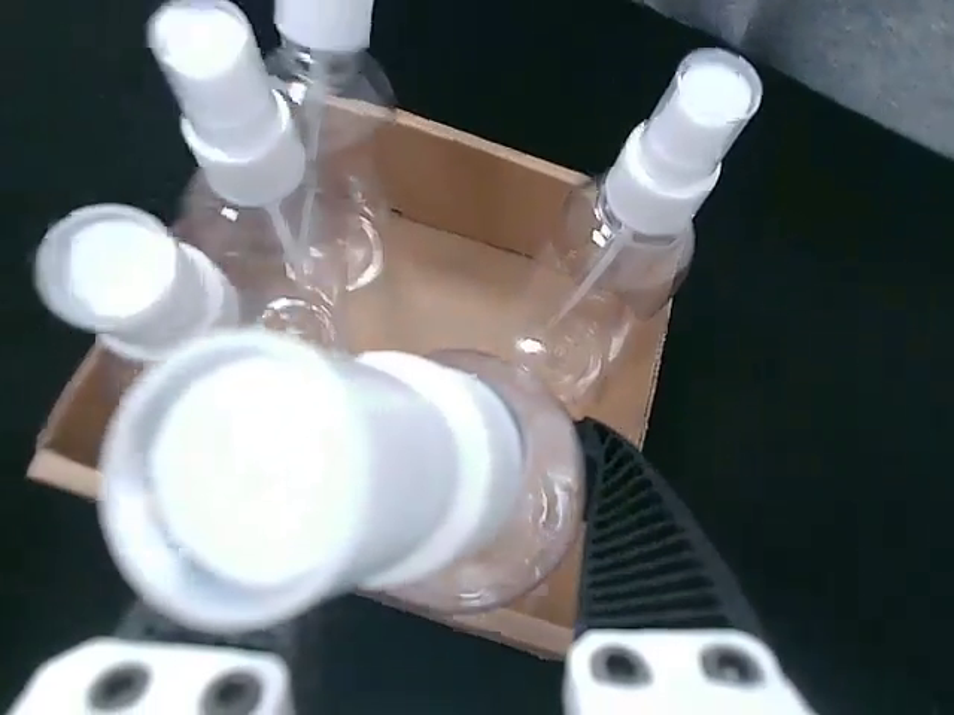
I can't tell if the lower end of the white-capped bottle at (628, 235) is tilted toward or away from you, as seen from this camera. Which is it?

Away from me.

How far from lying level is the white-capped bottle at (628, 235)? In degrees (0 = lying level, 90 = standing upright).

88 degrees.

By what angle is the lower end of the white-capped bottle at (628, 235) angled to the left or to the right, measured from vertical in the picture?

31 degrees to the left.

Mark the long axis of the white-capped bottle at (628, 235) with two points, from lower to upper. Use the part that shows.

(534, 389) and (738, 56)

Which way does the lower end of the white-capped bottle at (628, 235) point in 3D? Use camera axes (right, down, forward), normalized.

(-0.14, 0.41, 0.90)

